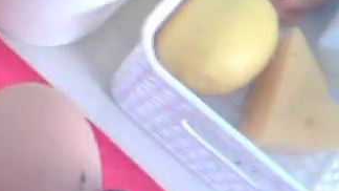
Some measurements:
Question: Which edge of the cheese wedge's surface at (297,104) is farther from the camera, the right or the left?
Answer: Right

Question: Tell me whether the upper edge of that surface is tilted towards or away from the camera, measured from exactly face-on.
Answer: Away

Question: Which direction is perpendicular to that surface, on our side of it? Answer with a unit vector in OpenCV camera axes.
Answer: [0.45, -0.22, -0.86]

